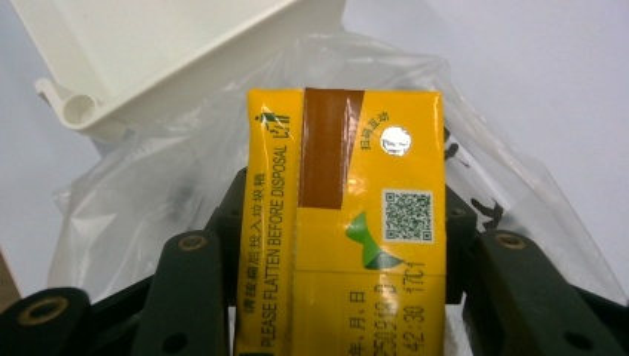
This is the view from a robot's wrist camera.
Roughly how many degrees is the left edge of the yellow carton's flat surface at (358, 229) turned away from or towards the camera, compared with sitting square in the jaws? 2° away from the camera
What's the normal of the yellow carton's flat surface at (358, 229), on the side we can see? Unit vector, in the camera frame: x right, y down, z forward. [-0.03, -0.18, -0.98]
